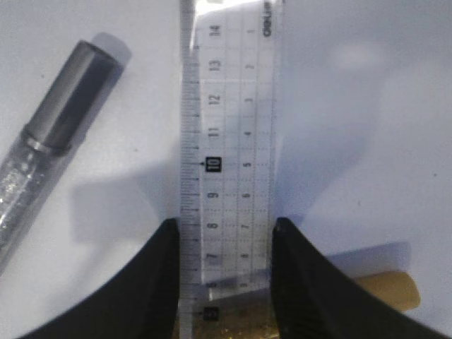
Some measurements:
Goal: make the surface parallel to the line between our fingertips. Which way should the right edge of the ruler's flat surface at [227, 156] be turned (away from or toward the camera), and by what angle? turn it 1 degree toward the camera
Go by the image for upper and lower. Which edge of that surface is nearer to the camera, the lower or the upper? the upper edge
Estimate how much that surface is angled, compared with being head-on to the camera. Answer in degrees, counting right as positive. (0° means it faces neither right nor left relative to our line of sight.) 3
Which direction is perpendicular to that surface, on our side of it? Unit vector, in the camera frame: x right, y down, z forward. (0.05, 0.25, -0.97)
